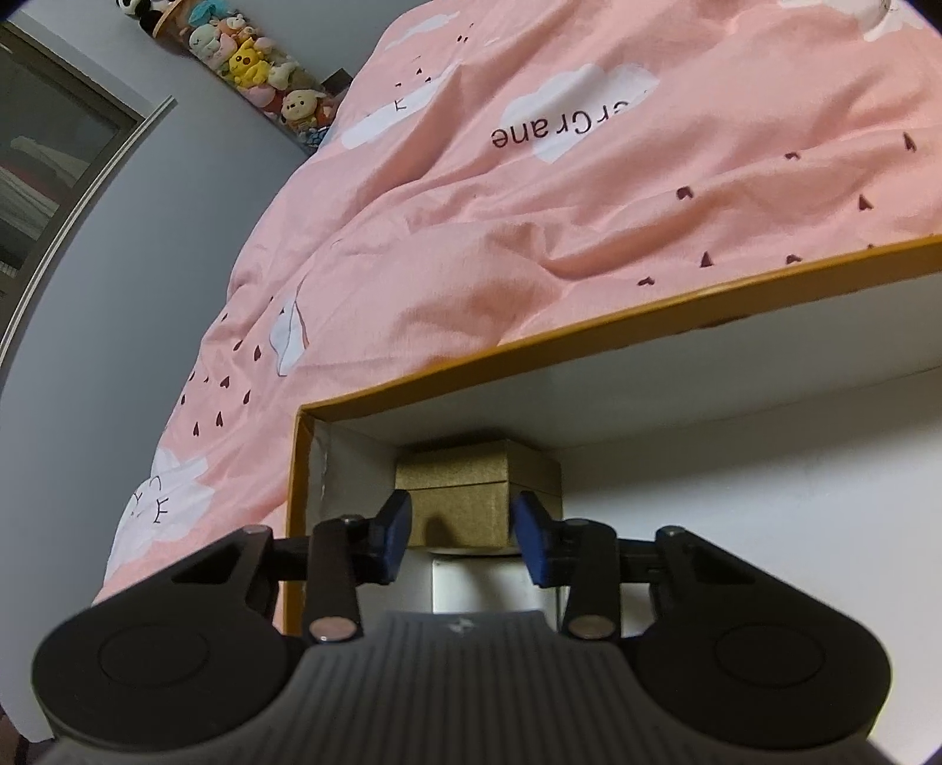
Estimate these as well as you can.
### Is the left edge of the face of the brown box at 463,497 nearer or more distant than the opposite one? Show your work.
Normal (right, down, forward): x=-0.50, y=-0.33, z=-0.80
Result: More distant.

